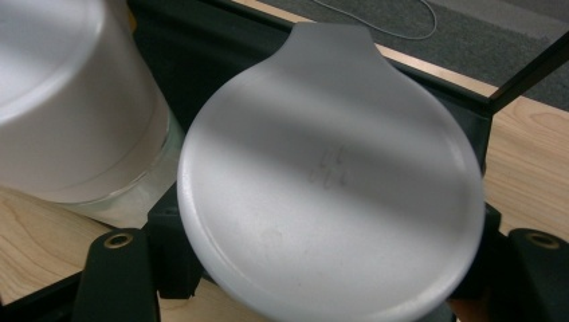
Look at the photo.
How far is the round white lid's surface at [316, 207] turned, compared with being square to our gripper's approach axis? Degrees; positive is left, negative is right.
0
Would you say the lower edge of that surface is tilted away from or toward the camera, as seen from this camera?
toward the camera
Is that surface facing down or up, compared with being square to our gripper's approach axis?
up
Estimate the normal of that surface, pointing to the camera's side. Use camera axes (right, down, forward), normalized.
[0.01, -0.38, -0.92]
